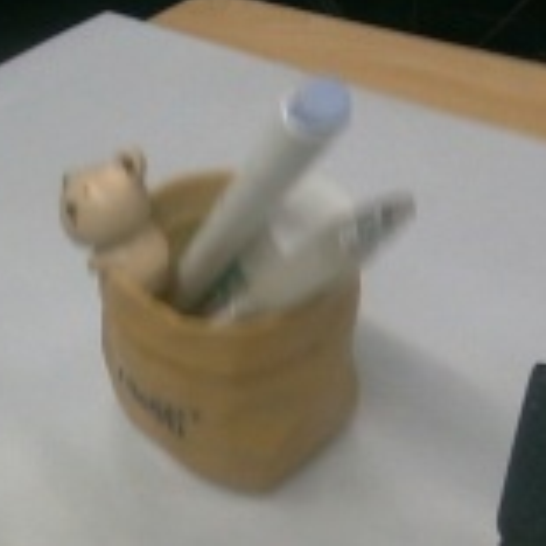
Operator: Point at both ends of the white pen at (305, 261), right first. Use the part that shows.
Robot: (415, 210) and (204, 309)
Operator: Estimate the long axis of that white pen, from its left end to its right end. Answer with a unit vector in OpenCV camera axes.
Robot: (0.47, -0.23, -0.85)
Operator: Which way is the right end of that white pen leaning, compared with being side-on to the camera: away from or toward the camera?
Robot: Toward.
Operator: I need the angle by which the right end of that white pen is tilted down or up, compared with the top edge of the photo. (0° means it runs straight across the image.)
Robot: Up by 25°.
